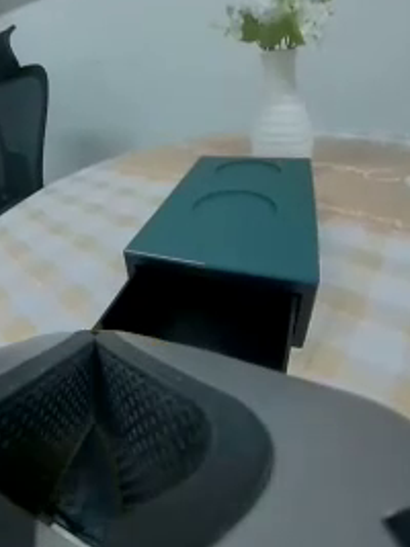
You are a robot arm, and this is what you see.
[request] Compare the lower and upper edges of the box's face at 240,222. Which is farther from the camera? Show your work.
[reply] Normal (right, down, forward): (-0.02, -0.77, -0.64)
Result: upper
